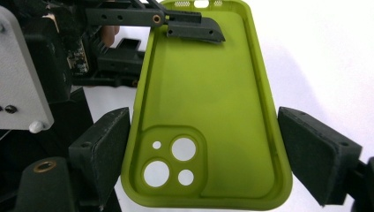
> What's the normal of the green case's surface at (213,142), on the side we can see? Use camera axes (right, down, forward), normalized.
[0.03, -0.44, -0.90]
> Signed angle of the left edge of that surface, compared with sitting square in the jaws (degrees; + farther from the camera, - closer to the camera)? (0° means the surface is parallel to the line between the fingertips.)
-1
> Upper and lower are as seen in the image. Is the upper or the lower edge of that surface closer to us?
Lower
